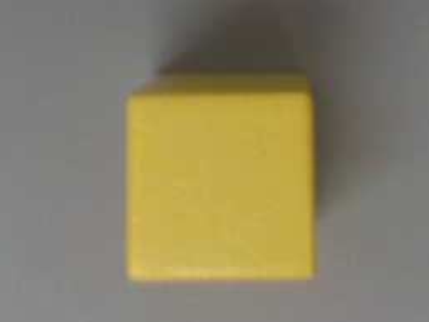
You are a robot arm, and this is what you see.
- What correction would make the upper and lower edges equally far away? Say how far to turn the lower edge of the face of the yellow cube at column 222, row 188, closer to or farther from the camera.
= turn it closer to the camera by 12°
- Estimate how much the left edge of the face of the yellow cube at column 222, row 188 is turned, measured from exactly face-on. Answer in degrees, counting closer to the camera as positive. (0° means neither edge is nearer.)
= -3
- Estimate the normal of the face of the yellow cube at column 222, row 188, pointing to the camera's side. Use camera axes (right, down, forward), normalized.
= (-0.07, 0.19, -0.98)
